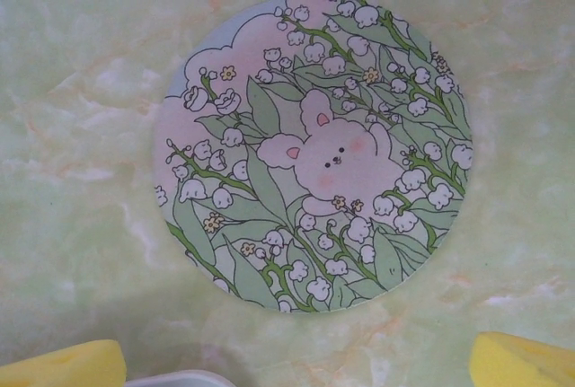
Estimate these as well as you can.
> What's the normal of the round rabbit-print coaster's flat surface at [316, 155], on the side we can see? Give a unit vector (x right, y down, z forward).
(-0.10, -0.11, -0.99)
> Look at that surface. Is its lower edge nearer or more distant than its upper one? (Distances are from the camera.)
nearer
